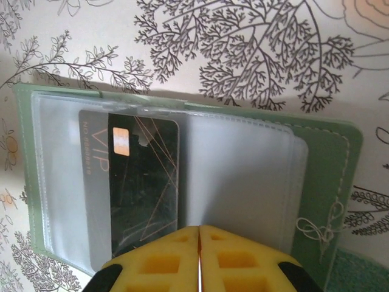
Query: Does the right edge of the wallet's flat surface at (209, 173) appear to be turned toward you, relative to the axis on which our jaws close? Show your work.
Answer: Normal (right, down, forward): [-0.44, 0.19, -0.88]
Line between the fingertips: [1.00, -0.02, -0.01]
Result: Yes
